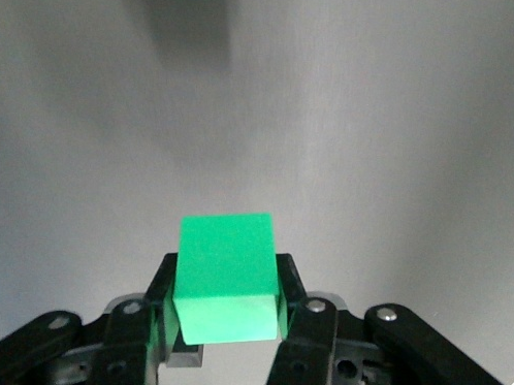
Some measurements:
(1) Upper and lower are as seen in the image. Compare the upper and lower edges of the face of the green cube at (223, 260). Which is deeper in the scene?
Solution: Upper
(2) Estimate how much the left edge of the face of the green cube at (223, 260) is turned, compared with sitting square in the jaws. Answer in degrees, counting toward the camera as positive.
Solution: -1
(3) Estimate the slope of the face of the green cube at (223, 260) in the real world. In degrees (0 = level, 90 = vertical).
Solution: 90°
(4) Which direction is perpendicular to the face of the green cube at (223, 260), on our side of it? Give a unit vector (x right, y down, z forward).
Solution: x=-0.03, y=-0.67, z=-0.74
